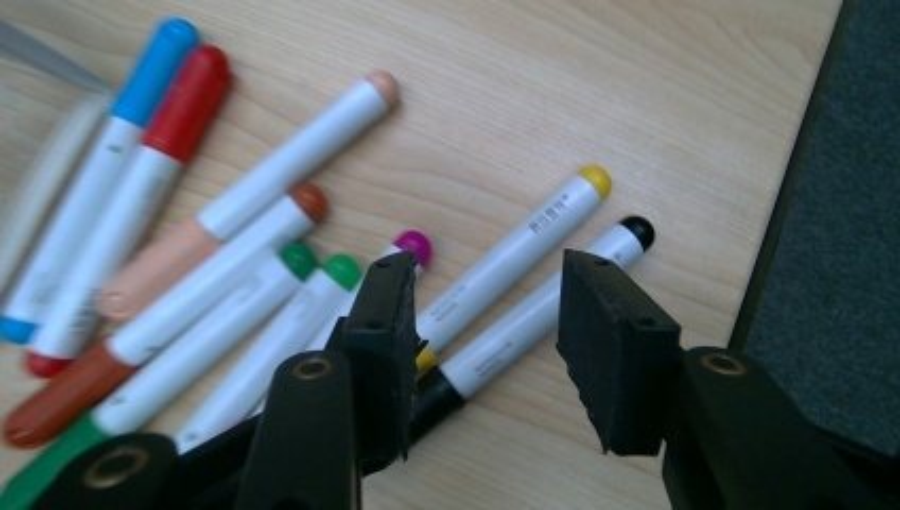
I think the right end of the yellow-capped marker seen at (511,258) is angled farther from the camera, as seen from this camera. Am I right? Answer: yes
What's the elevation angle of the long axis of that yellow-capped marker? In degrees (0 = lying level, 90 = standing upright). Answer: 1°
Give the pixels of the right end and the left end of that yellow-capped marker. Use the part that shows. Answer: (607,172) and (420,341)
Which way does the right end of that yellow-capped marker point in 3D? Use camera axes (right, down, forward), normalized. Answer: (0.74, -0.66, 0.10)
